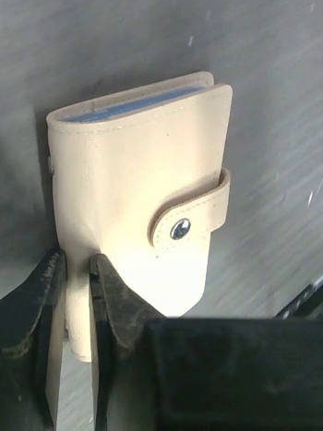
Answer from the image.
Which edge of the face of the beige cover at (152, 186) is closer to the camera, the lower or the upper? upper
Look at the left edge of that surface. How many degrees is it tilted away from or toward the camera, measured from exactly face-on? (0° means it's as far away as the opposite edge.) toward by 44°
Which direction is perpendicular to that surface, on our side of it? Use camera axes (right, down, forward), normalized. (0.67, 0.39, -0.63)
